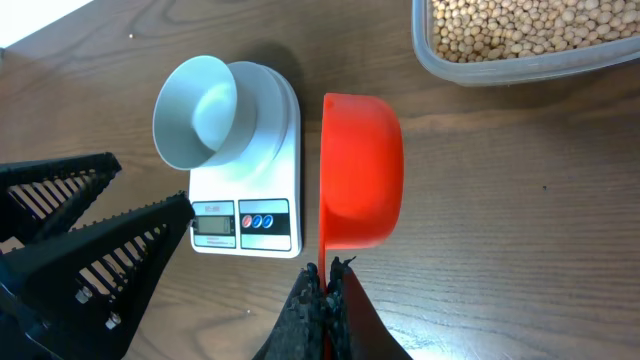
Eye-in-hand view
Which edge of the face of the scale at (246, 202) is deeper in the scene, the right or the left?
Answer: left
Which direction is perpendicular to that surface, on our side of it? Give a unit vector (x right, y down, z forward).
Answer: (-0.44, 0.02, -0.90)
